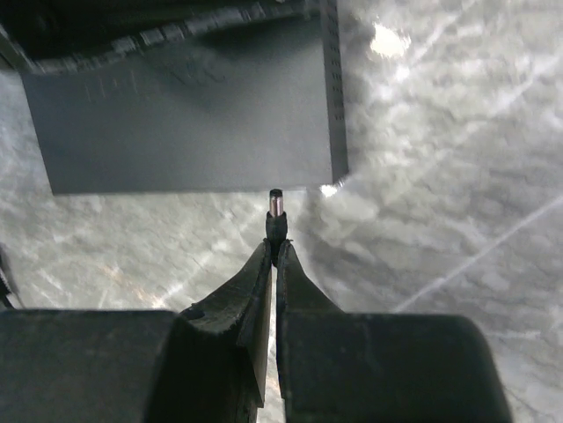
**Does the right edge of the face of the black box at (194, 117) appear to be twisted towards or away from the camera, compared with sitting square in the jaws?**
Towards

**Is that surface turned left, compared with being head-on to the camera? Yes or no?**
Yes

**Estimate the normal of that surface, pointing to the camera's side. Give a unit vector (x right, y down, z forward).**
x=-0.38, y=0.29, z=-0.88

